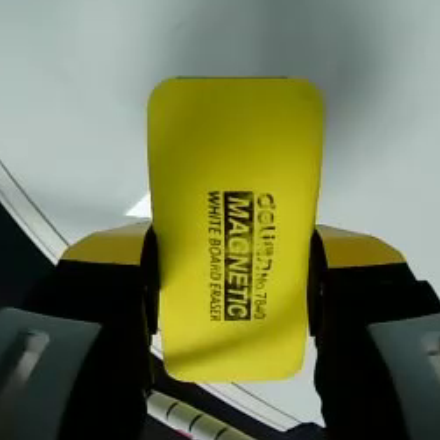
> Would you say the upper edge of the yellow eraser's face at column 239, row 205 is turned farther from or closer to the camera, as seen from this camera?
closer
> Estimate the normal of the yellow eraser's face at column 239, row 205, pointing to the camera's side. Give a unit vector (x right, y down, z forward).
[-0.01, 0.33, -0.94]
